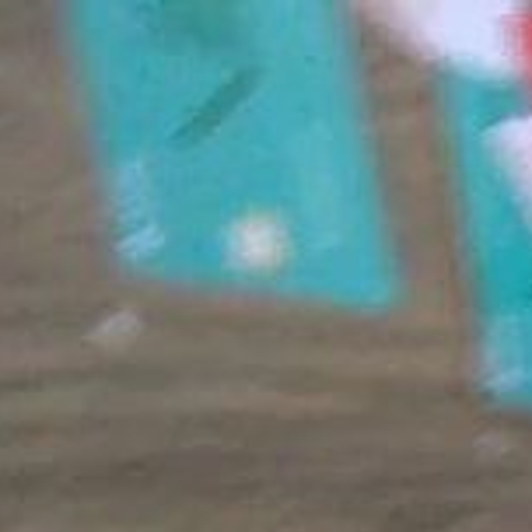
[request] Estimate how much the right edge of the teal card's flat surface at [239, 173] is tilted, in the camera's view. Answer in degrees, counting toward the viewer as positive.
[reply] -25
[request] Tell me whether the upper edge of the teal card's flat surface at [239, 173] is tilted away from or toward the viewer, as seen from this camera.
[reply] away from the viewer
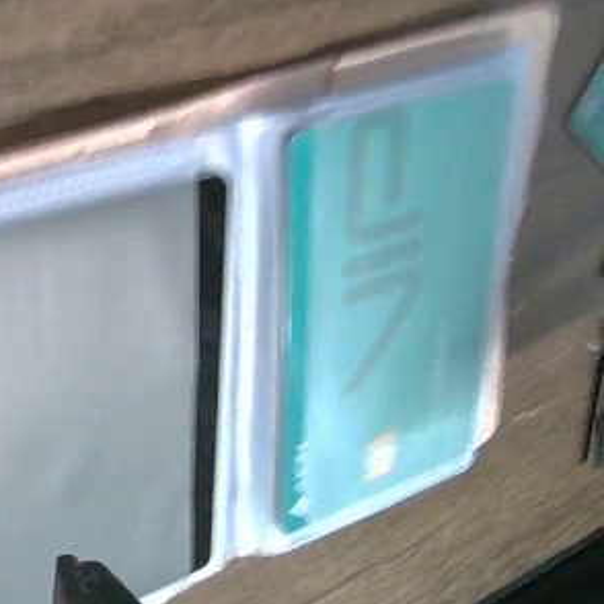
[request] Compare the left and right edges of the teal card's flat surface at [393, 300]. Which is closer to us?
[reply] the left edge
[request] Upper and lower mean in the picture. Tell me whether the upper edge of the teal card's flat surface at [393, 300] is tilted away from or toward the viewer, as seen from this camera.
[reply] toward the viewer
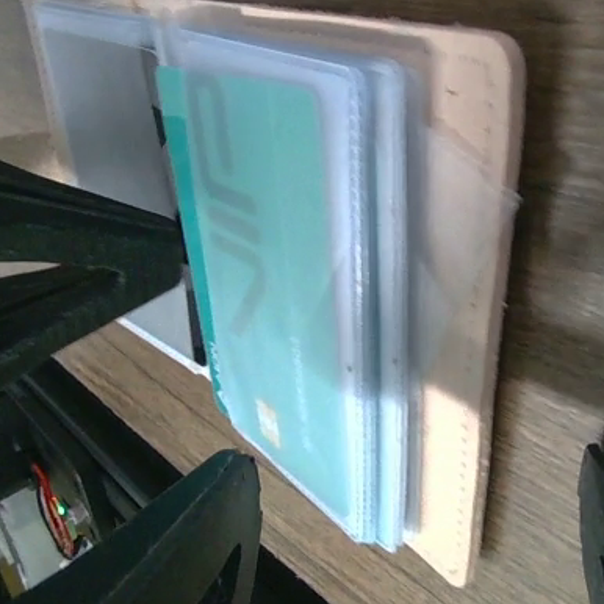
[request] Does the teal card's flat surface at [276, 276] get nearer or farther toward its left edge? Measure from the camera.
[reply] farther
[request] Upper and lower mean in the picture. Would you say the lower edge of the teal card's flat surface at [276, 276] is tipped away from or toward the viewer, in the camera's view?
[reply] away from the viewer
